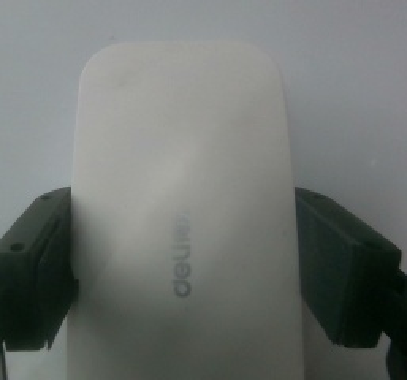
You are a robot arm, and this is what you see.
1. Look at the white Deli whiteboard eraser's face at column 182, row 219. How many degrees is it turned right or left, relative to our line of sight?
right by 3 deg
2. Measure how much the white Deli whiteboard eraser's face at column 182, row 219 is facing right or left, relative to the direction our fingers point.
left by 4 deg
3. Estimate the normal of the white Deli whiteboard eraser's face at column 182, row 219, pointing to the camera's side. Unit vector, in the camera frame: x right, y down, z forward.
x=0.10, y=-0.21, z=-0.97
